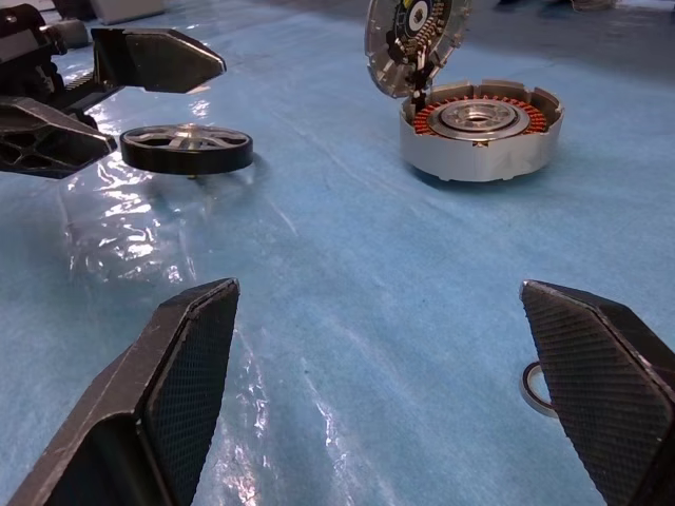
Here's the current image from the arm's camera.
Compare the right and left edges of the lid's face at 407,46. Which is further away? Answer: The right edge.
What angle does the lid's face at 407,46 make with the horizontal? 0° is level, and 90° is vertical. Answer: 83 deg.
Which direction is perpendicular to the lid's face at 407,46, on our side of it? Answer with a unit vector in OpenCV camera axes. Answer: [0.51, 0.41, -0.76]
